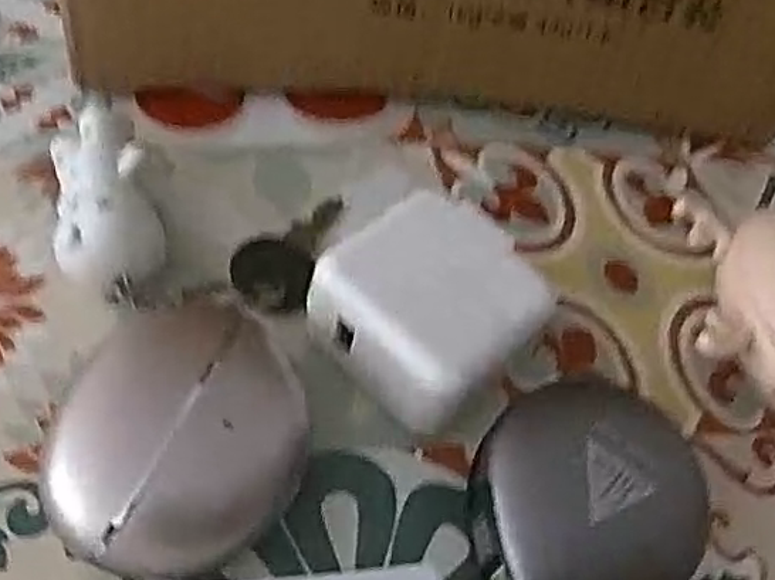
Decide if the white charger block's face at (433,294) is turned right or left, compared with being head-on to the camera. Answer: right
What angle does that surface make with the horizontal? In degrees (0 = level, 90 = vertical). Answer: 3°
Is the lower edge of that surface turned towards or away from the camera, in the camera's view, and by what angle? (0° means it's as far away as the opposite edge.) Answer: towards by 35°
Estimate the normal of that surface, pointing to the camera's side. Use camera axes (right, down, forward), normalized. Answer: [0.17, -0.56, -0.81]
